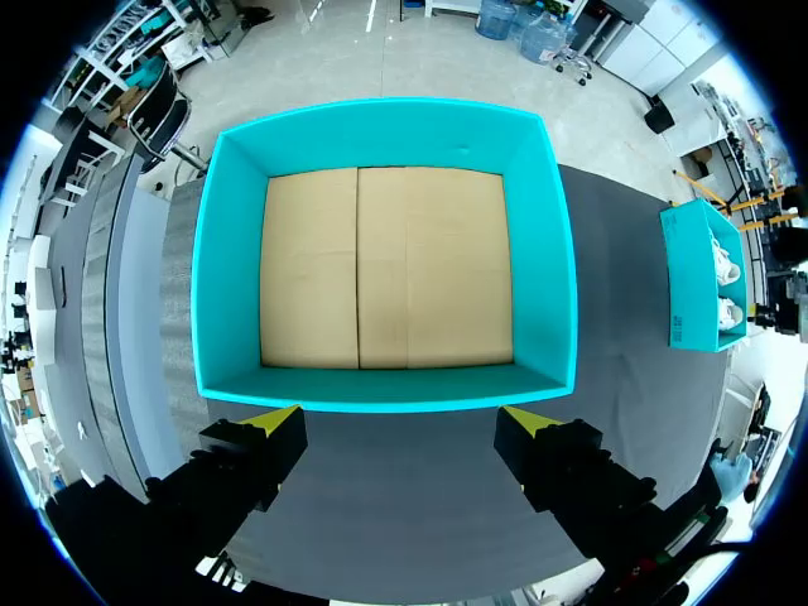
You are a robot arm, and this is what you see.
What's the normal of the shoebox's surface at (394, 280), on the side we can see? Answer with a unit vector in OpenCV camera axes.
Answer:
(0.03, -0.03, -1.00)
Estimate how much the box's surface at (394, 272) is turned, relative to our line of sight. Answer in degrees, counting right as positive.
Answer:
0
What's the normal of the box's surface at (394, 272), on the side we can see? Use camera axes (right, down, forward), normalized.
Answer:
(0.03, -0.03, -1.00)
